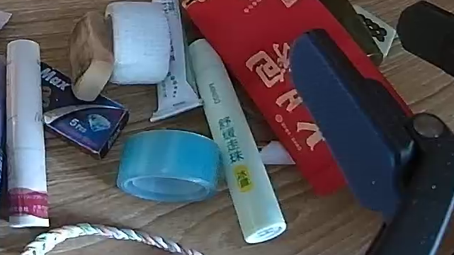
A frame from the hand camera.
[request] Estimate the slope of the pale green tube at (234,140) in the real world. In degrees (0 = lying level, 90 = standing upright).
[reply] 14 degrees
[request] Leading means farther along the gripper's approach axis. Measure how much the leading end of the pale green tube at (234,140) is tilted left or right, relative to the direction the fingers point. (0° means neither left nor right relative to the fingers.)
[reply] left by 4 degrees
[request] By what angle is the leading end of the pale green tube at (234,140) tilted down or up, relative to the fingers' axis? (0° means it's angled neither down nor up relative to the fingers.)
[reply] up by 8 degrees
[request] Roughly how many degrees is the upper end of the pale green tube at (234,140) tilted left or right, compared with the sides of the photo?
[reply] left by 20 degrees
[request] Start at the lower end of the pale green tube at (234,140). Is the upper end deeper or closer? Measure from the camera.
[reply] deeper
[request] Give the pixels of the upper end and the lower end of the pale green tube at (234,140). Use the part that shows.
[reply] (197,39) and (269,240)
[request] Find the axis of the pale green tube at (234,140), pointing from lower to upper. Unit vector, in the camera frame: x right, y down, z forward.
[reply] x=-0.29, y=-0.78, z=0.56
